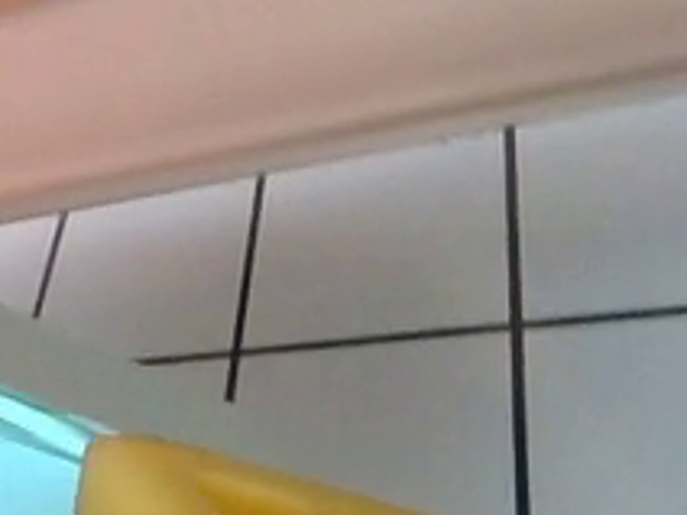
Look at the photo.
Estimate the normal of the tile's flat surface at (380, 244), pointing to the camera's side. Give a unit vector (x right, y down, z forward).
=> (-0.36, -0.63, -0.69)
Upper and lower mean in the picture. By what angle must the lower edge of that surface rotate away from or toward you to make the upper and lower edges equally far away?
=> turn it 42 degrees away from me
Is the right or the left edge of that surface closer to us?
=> right
